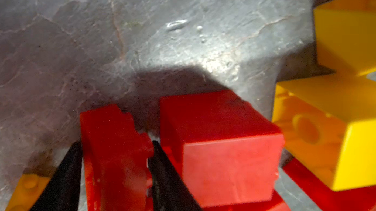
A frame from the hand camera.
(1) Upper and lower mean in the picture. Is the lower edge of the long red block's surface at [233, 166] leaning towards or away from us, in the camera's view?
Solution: Away
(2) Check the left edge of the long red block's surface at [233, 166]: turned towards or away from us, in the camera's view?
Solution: Towards
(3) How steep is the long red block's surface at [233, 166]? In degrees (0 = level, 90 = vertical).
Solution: 3°
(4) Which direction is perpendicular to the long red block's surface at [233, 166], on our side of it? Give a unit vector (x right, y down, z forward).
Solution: [0.37, 0.49, -0.79]
